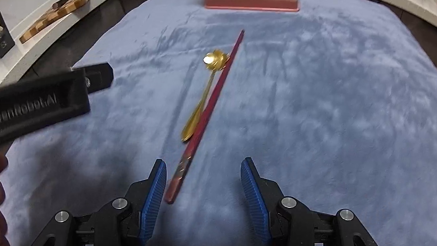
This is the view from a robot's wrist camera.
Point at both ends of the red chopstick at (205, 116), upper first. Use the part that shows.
(243, 30) and (167, 202)
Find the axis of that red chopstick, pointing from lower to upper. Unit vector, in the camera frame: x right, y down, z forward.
(0.30, -0.78, 0.54)
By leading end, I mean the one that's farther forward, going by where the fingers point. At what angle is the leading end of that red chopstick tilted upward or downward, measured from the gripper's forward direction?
Up by 39°.
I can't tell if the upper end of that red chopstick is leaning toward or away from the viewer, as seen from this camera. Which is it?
Away.
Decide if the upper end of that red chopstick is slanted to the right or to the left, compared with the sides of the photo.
Right.
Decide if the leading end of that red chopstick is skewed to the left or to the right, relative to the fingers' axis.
Right.
